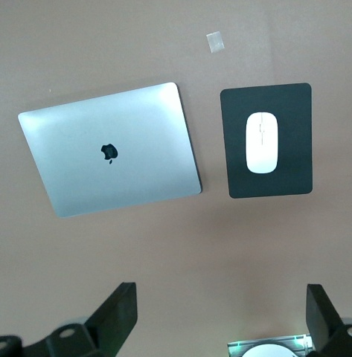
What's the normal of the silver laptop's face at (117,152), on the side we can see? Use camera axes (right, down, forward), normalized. [-0.23, 0.29, -0.93]
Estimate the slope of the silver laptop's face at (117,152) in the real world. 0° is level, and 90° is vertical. 1 degree.
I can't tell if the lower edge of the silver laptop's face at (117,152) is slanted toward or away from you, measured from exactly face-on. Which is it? Away.
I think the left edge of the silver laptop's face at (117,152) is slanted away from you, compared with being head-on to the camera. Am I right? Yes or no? Yes.
